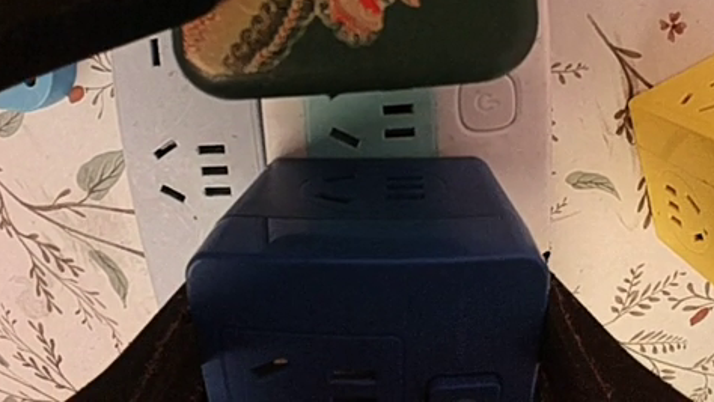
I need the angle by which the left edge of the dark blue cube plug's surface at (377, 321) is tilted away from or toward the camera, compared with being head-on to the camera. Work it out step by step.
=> Normal (right, down, forward): [-0.05, 0.32, -0.94]
Result: 1° away from the camera
